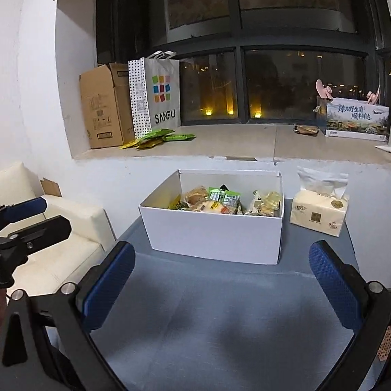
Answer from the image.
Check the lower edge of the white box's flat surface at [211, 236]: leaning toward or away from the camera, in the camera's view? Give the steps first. Normal (right, down, forward): [-0.33, 0.49, -0.80]
Result: Away from the camera
